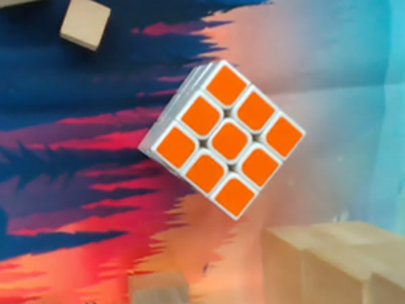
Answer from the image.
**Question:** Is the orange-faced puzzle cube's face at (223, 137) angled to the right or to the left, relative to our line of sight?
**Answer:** Right.

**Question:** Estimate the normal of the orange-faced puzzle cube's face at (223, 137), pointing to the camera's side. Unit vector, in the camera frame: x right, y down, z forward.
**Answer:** (0.22, 0.08, -0.97)

